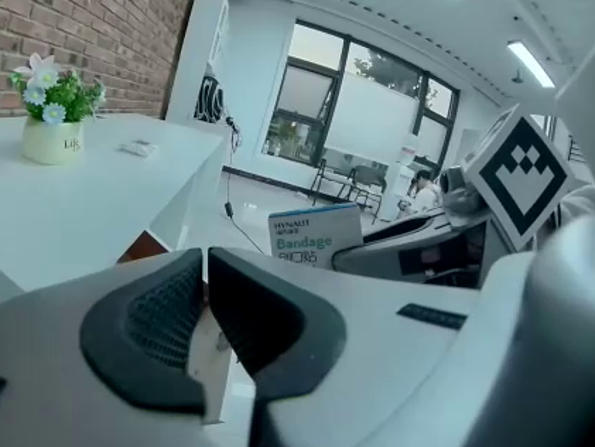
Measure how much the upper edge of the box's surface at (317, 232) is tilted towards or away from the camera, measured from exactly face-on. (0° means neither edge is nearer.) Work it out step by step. Normal (right, down, forward): x=-0.15, y=0.14, z=-0.98
Result: 10 degrees towards
